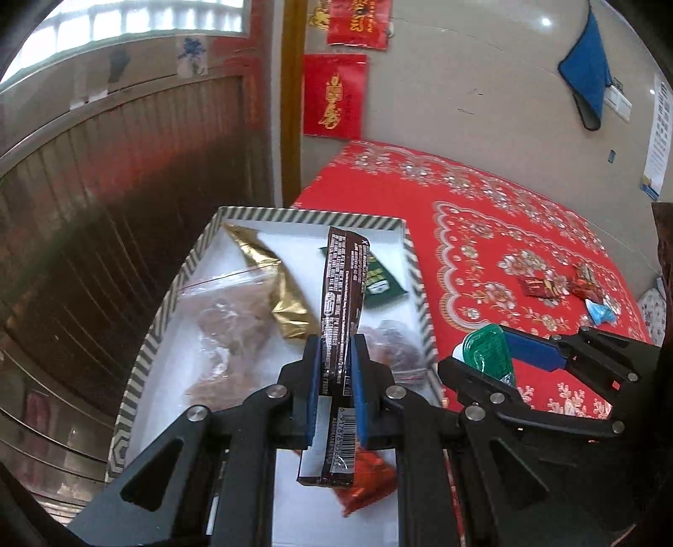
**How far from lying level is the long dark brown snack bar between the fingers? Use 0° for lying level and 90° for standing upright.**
13 deg

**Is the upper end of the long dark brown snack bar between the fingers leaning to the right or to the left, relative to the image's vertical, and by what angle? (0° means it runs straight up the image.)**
3 deg right

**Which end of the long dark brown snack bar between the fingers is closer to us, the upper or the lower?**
lower

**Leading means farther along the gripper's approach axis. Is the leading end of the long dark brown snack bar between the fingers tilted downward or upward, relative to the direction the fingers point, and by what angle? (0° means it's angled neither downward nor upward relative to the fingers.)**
44 deg up

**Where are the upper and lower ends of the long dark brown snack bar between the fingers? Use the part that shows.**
column 344, row 228 and column 329, row 486

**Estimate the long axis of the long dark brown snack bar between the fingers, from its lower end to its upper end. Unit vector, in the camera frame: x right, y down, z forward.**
[0.05, -0.85, 0.53]

